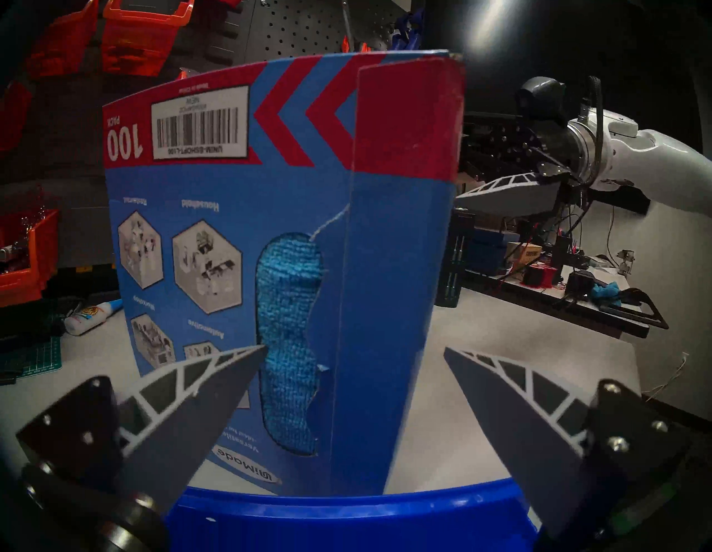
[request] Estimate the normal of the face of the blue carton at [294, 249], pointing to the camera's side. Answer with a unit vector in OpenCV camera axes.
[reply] x=-0.33, y=0.27, z=-0.90
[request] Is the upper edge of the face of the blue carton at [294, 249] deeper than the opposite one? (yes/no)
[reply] no
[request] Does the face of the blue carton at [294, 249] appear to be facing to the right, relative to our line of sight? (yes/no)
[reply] no
